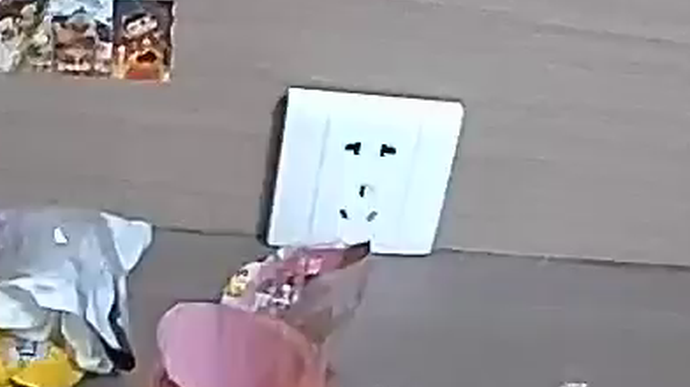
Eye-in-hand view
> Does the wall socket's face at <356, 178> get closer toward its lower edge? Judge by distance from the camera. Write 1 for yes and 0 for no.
0
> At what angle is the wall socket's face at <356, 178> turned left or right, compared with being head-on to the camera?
8° right
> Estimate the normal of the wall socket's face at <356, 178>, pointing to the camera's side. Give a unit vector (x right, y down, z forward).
[0.11, 0.49, -0.87]
